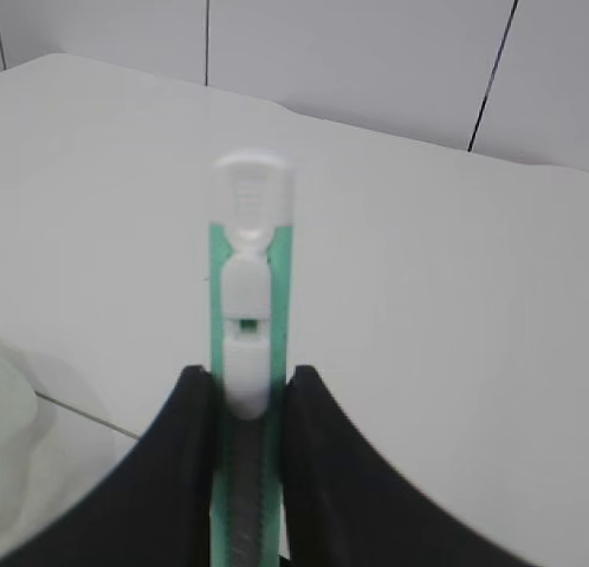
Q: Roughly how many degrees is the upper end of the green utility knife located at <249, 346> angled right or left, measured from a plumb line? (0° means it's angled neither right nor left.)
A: left by 2 deg
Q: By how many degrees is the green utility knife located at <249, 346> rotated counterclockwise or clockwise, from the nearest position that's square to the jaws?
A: clockwise by 1 deg
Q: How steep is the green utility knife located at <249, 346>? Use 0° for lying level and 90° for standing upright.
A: 72 deg
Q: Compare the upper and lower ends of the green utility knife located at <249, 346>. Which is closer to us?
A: the upper end
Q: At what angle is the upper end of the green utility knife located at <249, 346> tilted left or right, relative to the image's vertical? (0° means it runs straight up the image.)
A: right by 1 deg
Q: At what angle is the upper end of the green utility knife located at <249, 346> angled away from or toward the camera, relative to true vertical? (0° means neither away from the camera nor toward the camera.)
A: away from the camera by 18 deg
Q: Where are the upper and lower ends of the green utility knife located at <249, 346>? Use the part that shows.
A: <253, 150> and <245, 566>
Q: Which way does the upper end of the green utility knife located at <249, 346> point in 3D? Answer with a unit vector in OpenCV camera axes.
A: [0.04, -0.94, -0.33]
